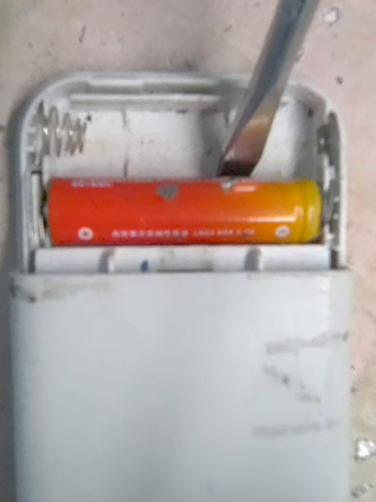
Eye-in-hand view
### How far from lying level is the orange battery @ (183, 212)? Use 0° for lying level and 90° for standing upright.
0 degrees

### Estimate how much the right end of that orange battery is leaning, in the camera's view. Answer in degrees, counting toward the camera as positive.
-4

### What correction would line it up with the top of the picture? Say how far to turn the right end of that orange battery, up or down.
turn it 1 degree up

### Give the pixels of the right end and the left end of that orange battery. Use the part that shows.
(320, 215) and (45, 209)

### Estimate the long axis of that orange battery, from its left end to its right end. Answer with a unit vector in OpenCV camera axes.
[1.00, 0.02, 0.07]

